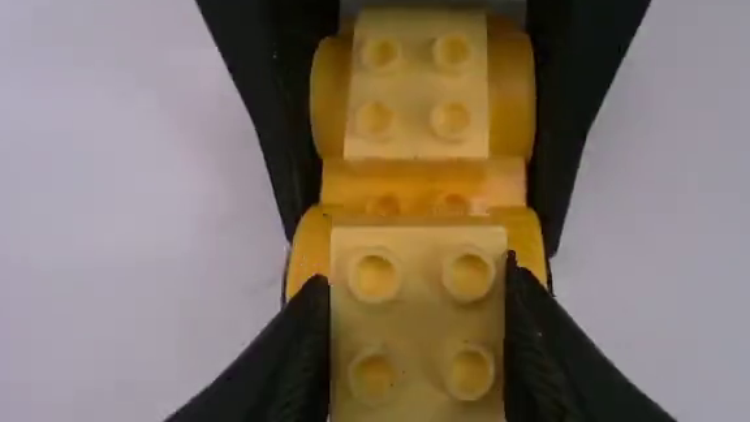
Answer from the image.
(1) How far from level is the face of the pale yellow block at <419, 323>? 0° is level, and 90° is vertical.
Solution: 14 deg.
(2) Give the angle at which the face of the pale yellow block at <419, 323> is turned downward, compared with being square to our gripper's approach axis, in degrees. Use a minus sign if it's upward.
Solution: -36
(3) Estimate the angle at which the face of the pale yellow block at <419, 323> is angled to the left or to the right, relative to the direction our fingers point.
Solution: 2 deg right.
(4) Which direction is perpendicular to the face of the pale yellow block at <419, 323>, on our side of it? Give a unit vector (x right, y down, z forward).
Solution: (-0.06, 0.01, -1.00)
